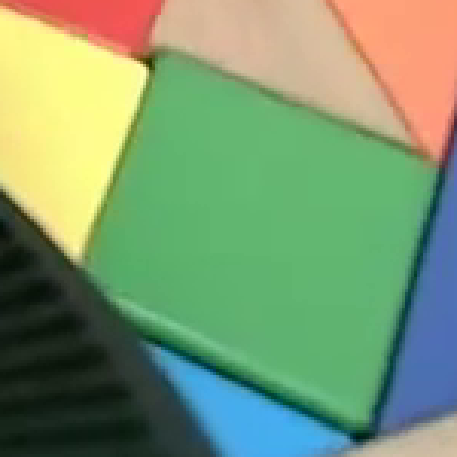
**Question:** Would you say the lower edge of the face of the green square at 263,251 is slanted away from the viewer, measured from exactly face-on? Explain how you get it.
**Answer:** Normal (right, down, forward): (0.32, -0.30, -0.90)
Result: no

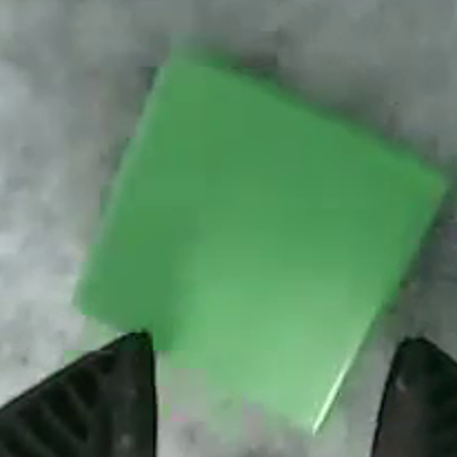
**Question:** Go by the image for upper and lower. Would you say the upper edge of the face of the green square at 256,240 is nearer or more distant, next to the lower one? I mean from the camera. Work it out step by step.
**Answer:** Normal (right, down, forward): (-0.27, 0.24, -0.93)
Result: nearer

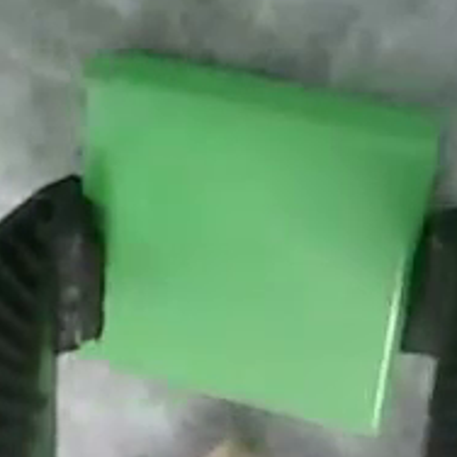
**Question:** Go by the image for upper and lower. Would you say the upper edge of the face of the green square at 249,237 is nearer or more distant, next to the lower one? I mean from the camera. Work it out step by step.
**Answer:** Normal (right, down, forward): (-0.22, 0.47, -0.85)
Result: nearer

